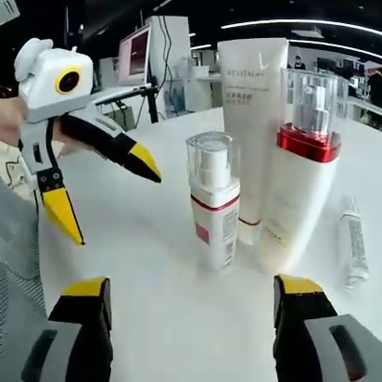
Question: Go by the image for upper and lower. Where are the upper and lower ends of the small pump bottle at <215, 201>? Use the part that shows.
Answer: <208, 131> and <220, 270>

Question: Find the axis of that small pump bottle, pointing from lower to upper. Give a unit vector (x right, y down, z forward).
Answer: [-0.14, -0.87, -0.47]

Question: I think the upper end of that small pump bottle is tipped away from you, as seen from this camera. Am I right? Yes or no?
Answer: no

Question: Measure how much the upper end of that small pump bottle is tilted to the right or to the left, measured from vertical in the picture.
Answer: to the left by 5 deg

